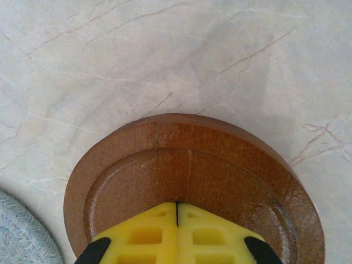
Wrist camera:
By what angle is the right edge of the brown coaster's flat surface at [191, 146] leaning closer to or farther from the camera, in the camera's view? Closer by 5°.
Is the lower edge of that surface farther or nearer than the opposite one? Farther.
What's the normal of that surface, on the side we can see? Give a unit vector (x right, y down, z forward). [-0.14, 0.37, -0.92]
